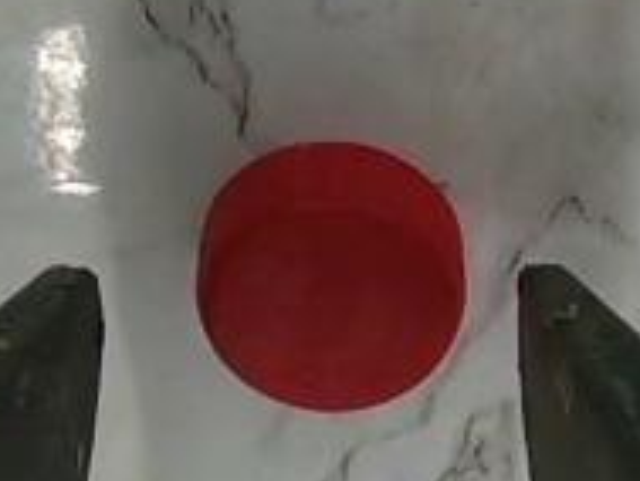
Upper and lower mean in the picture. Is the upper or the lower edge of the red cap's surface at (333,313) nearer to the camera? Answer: Upper.
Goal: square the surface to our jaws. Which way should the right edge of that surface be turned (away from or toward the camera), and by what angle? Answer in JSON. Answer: {"turn": "toward", "degrees": 2}
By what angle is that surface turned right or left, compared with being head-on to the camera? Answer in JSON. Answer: {"direction": "right", "degrees": 1}
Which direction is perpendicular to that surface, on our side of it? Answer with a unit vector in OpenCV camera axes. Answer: (0.01, 0.50, -0.86)
